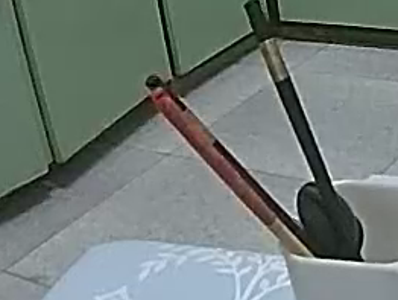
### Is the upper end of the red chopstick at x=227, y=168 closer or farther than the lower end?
Closer

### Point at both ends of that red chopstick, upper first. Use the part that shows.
x=146, y=79 and x=308, y=256

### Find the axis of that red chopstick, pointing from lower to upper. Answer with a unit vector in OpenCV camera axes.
[-0.60, -0.65, -0.47]

